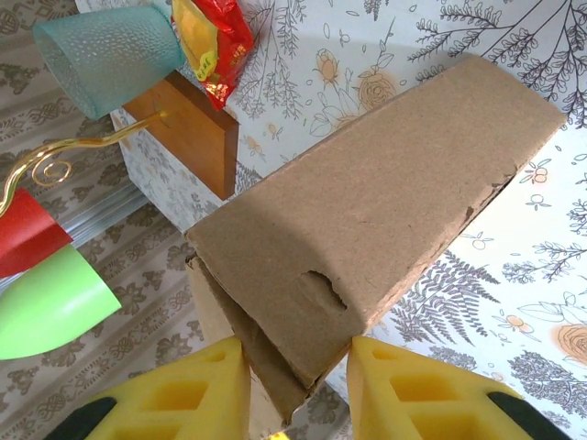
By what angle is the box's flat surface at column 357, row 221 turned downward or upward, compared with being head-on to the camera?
32 deg up
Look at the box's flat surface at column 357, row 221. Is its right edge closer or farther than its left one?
farther
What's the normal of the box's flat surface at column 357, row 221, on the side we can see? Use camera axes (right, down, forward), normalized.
[0.14, -0.51, -0.85]
